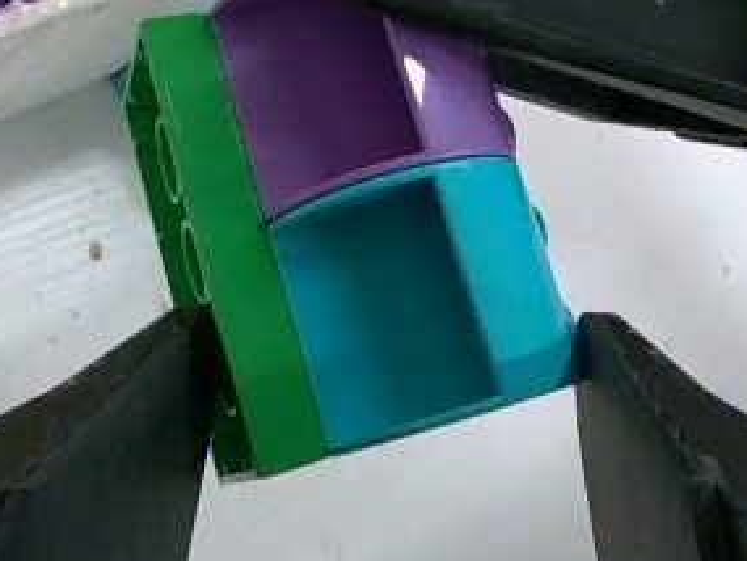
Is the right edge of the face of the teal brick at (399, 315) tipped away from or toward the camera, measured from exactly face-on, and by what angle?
Toward the camera by 5°.
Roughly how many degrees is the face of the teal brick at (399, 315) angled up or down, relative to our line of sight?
Down by 4°.
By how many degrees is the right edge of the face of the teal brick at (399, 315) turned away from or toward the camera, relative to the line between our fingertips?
Toward the camera by 2°.
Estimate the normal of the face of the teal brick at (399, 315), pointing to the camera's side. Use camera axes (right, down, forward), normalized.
[-0.11, 0.04, -0.99]
